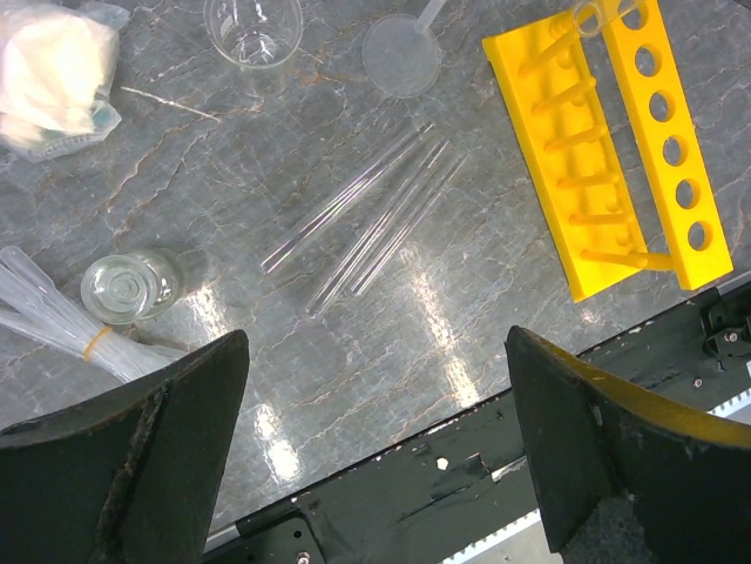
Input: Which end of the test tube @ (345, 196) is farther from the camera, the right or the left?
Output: the right end
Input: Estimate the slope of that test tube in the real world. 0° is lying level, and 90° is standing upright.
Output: 0 deg
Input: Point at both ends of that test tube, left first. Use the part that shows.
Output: (262, 270) and (429, 120)
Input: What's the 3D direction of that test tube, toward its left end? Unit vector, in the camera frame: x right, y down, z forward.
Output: x=-0.73, y=0.68, z=-0.09
